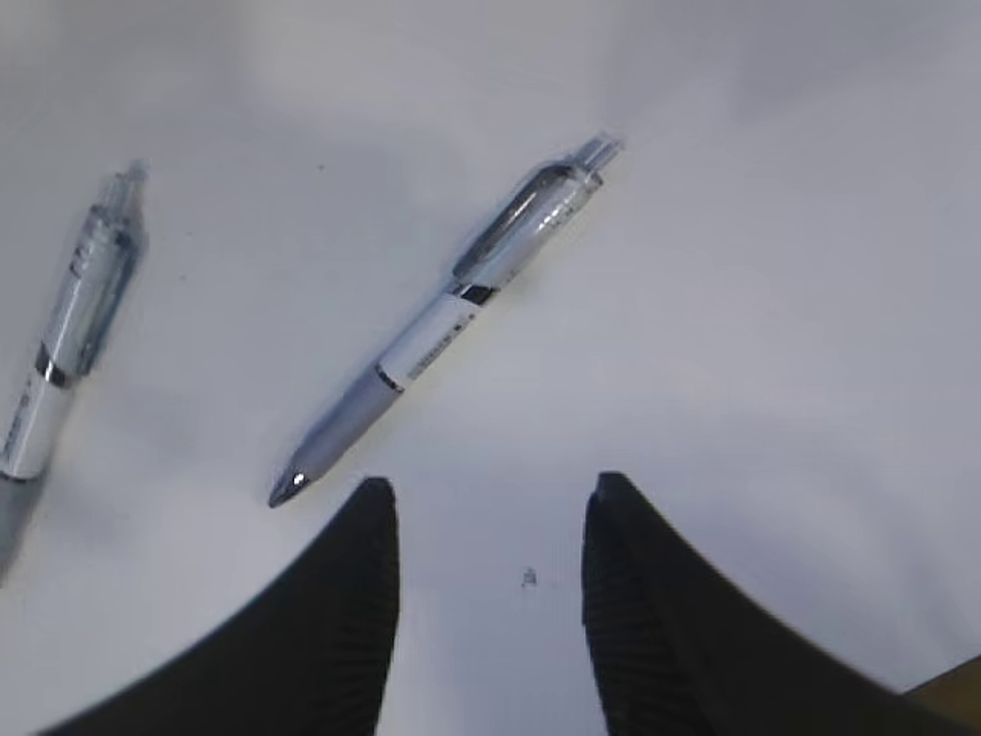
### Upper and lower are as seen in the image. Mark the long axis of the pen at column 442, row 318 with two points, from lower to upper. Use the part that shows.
column 271, row 507 and column 609, row 132

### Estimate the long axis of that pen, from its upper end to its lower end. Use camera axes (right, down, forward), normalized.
(-0.67, 0.73, 0.16)

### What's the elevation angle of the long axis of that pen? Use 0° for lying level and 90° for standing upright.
1°

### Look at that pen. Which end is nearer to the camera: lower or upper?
upper

